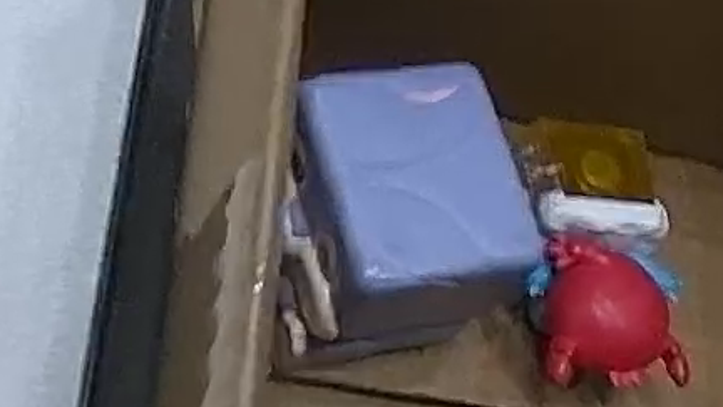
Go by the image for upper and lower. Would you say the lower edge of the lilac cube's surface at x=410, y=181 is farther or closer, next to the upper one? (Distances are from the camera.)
Closer.
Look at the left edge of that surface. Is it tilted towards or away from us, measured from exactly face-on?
Towards.
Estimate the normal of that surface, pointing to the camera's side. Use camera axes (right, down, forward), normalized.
x=0.27, y=-0.40, z=-0.88
